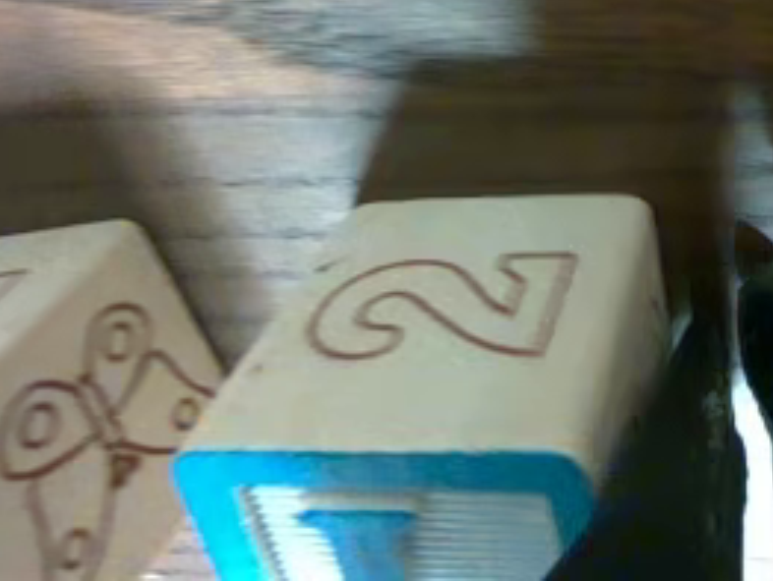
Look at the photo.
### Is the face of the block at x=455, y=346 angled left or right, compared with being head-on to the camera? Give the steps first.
Normal (right, down, forward): x=-0.28, y=-0.73, z=-0.62
Result: left

